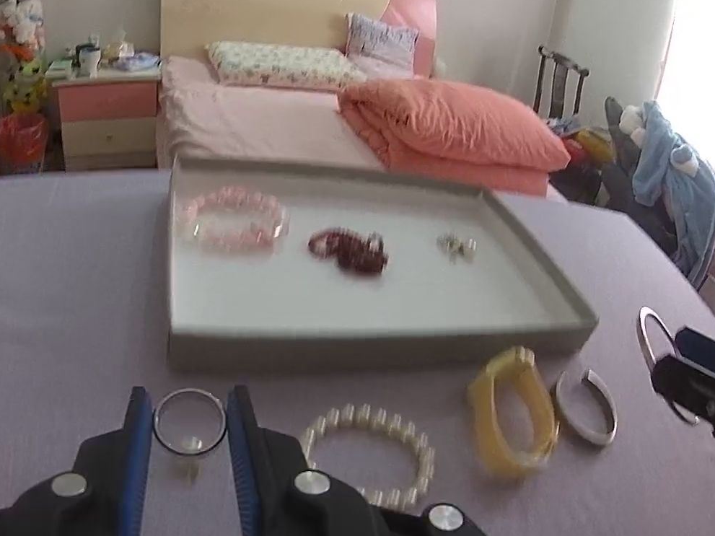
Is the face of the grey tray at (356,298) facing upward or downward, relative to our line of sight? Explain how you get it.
Normal (right, down, forward): [0.29, -0.76, -0.59]
Result: upward
